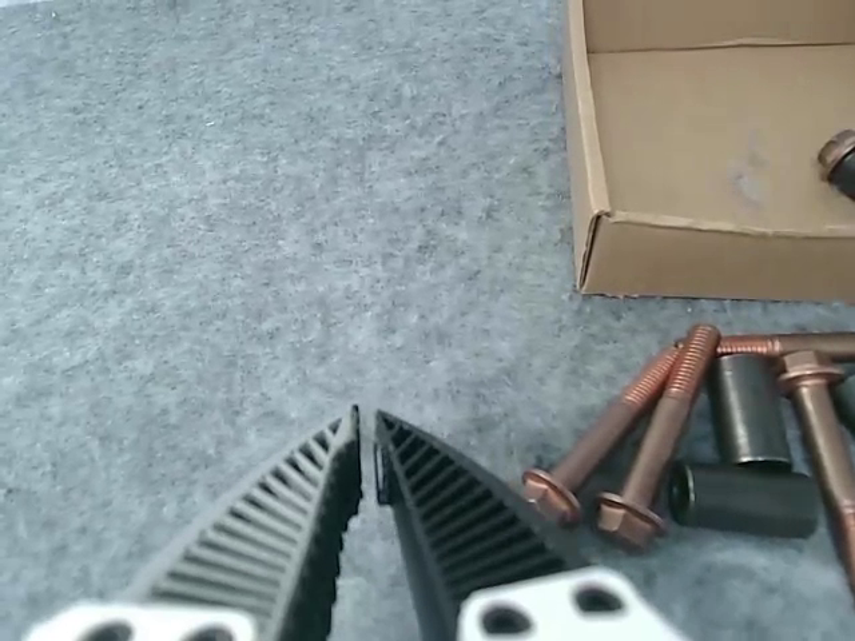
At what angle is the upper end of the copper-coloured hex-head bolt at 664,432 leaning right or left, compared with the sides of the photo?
23° right
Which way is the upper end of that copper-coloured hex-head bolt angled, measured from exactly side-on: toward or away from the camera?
away
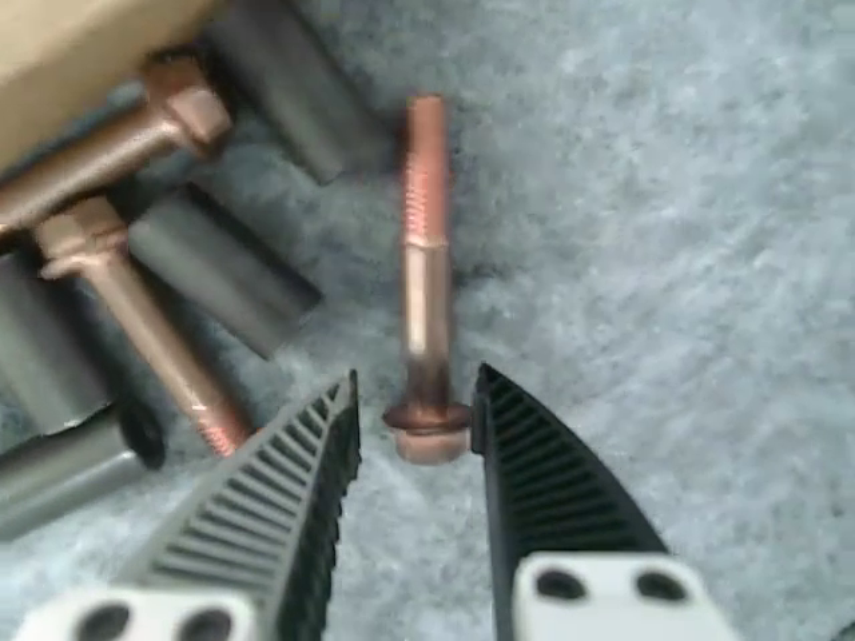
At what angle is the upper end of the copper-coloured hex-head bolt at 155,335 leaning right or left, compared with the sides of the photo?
37° left
